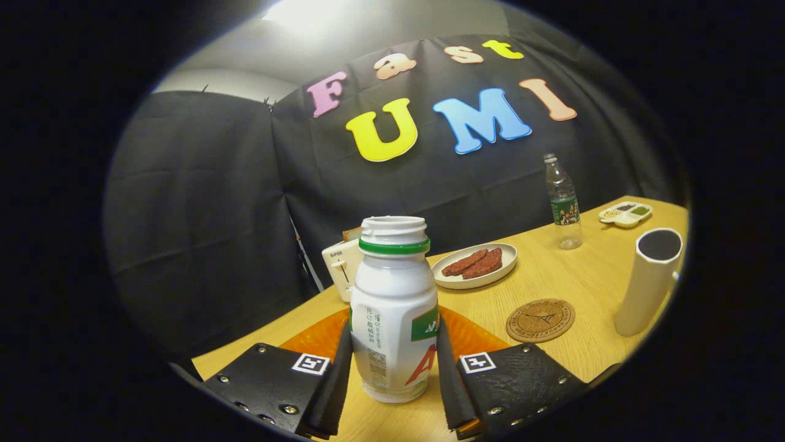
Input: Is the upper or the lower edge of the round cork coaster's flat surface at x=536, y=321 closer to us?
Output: Lower.
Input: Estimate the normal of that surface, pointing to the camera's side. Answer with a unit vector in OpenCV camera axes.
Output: x=-0.34, y=-0.94, z=0.02
